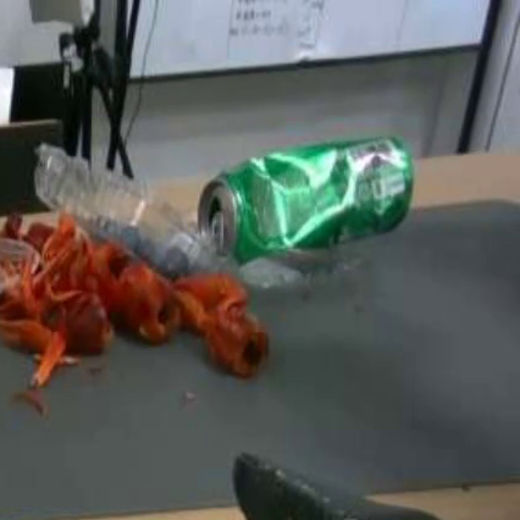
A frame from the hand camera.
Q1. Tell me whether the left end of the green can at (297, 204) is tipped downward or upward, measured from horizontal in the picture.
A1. Down

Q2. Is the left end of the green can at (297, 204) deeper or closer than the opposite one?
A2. Closer

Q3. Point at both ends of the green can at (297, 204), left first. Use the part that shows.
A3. (199, 224) and (413, 178)

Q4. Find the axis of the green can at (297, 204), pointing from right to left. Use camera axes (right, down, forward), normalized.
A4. [-0.84, 0.11, -0.53]

